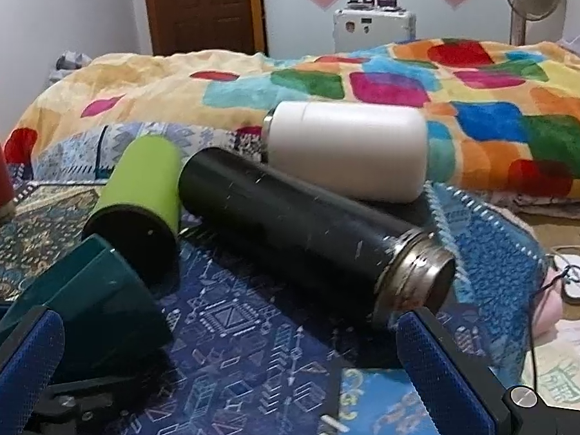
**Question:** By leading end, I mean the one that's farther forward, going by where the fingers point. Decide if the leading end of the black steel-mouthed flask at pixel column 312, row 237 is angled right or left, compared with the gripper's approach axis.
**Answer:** left

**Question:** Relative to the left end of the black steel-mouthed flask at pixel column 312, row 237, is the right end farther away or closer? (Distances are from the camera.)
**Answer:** closer

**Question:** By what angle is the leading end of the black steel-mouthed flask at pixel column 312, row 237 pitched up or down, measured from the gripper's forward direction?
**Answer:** up by 11 deg

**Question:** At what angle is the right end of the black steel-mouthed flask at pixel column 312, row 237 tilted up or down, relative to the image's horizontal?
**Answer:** down by 29 deg

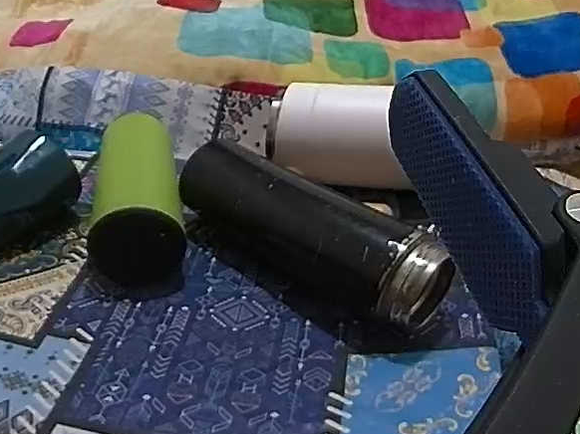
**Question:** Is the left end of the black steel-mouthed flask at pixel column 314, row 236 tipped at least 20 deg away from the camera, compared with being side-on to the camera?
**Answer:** yep

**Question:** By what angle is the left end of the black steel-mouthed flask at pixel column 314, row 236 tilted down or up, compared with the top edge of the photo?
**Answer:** up by 31 deg

